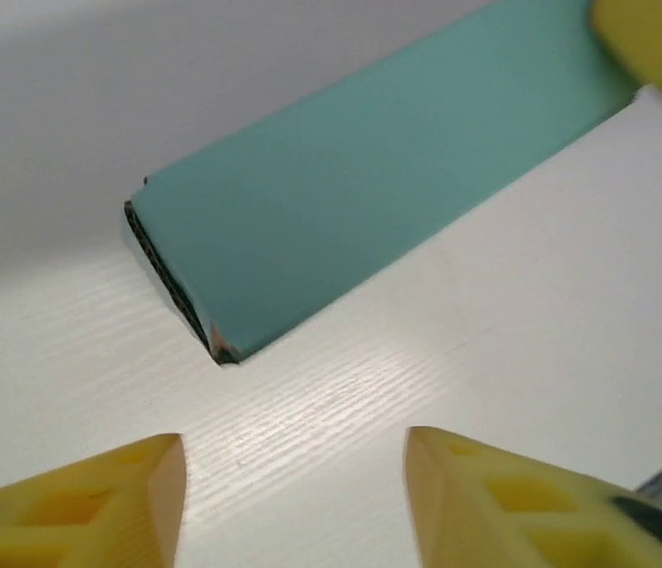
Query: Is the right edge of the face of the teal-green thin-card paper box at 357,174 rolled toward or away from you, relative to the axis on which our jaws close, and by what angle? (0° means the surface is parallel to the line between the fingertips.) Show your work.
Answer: Normal (right, down, forward): x=0.33, y=-0.08, z=-0.94
Line between the fingertips: x=1.00, y=0.00, z=0.09
Result: away from me by 14°
